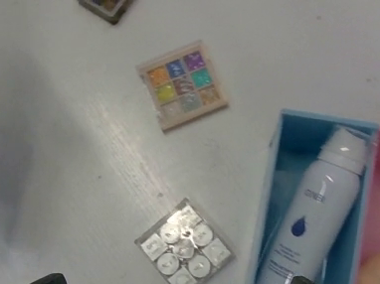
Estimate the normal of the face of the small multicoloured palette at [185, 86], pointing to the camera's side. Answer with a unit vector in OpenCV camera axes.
[-0.09, -0.34, -0.94]
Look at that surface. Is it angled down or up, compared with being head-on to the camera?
up
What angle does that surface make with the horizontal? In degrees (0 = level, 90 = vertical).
1°
